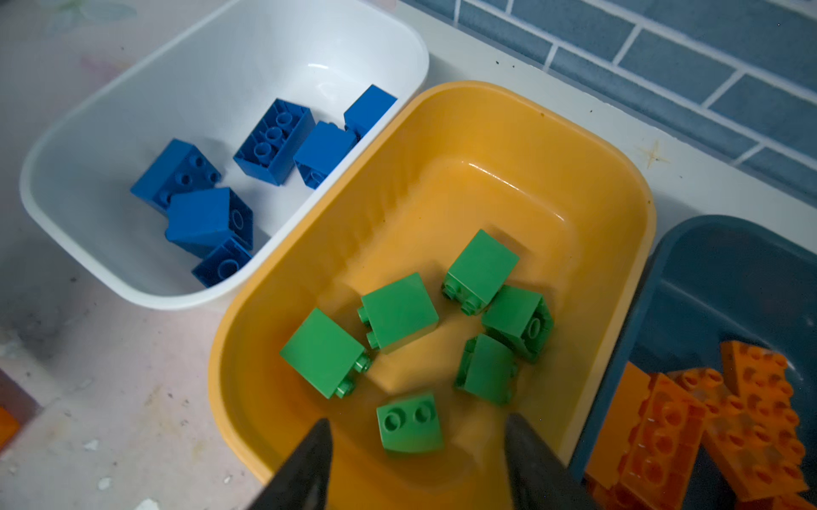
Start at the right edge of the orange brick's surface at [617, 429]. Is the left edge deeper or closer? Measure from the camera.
Closer.
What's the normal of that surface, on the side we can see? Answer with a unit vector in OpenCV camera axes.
(0.10, -0.35, -0.93)
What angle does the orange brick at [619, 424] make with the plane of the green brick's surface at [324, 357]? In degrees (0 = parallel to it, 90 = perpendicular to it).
3°.
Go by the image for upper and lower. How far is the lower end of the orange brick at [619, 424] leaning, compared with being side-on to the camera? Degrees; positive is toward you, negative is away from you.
16
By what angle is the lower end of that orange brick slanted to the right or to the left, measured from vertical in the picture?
Left by 20°.
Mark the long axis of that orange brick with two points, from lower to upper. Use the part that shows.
[597, 484] and [640, 367]
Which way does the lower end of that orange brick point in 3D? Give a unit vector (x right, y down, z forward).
(-0.60, 0.73, -0.34)
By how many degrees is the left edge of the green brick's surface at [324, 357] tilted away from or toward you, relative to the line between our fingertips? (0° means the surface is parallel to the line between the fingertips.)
0°.
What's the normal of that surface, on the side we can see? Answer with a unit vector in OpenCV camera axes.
(-0.01, -0.37, -0.93)
